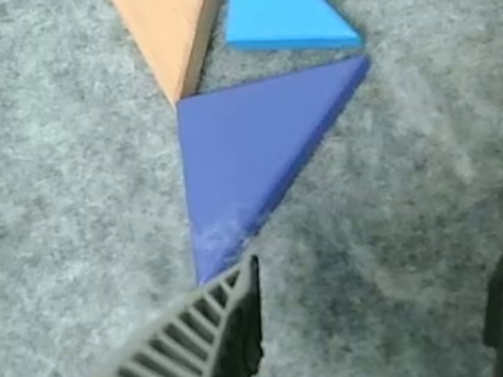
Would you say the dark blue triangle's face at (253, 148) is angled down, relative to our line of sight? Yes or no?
No.
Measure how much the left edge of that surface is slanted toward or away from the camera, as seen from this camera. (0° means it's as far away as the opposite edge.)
20 degrees away from the camera.
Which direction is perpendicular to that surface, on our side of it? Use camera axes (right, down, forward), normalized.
(-0.33, -0.21, -0.92)
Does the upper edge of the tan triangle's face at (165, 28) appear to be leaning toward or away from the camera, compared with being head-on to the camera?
Away from the camera.
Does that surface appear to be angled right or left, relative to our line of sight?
Left.
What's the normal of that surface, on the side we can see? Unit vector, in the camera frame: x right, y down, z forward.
(-0.42, -0.14, -0.90)
